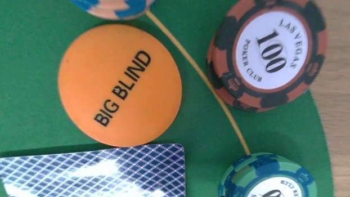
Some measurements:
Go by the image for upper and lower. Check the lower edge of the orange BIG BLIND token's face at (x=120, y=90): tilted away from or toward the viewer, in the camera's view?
away
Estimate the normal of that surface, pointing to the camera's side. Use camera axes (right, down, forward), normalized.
[0.03, 0.17, -0.98]
